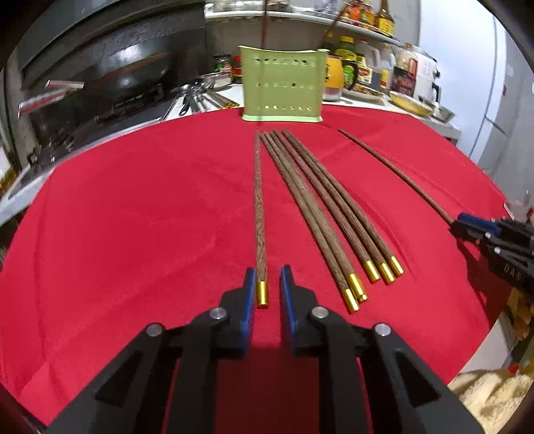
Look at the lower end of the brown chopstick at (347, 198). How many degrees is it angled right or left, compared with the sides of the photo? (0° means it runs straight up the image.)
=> 38° right
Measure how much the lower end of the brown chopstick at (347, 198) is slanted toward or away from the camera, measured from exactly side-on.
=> 43° toward
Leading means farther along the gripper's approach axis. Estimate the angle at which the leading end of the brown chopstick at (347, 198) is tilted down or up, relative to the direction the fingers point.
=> 33° up
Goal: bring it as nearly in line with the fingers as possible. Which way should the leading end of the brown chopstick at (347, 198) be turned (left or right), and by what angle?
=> turn it 19° right
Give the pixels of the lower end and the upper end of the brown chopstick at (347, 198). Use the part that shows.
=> (400, 275) and (285, 129)
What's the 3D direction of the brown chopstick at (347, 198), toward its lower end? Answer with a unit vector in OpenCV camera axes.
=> [0.29, 0.70, -0.66]
